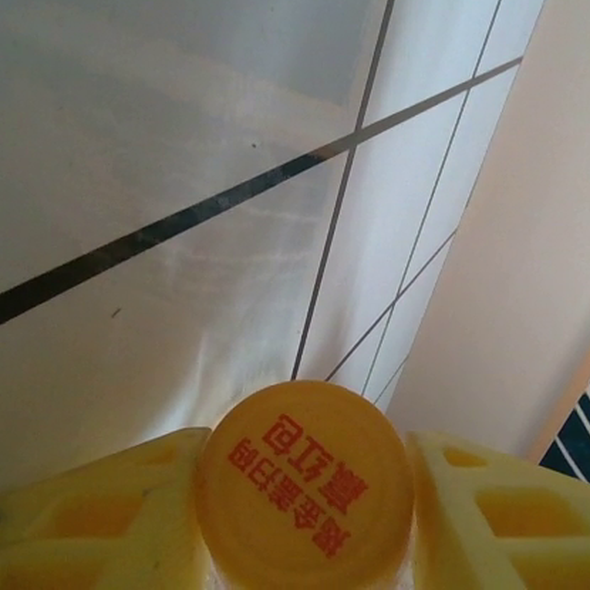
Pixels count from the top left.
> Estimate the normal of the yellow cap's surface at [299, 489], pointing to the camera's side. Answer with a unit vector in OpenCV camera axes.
x=0.01, y=-0.52, z=-0.86
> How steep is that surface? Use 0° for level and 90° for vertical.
86°.
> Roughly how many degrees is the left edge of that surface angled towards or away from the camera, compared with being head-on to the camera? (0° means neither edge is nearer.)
1° towards the camera.
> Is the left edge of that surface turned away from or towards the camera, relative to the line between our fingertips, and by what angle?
1° towards the camera.
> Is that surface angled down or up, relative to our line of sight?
Up.
